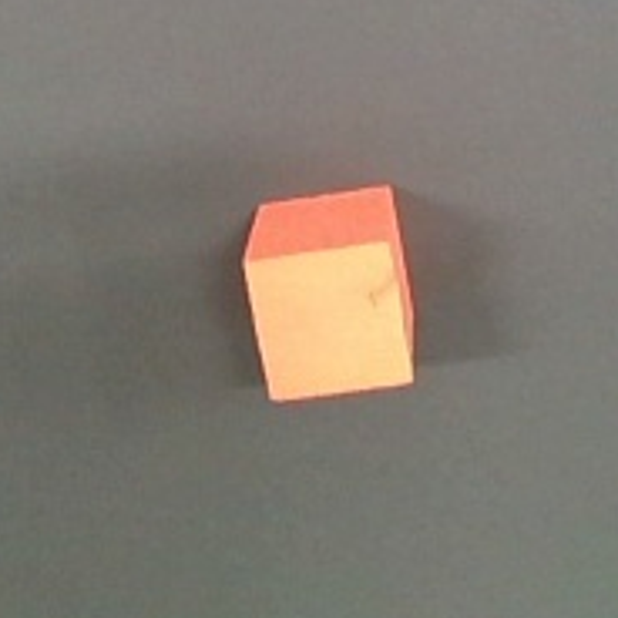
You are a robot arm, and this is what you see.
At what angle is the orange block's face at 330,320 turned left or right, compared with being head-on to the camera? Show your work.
Normal (right, down, forward): x=-0.07, y=0.41, z=-0.91
Result: 3° left.
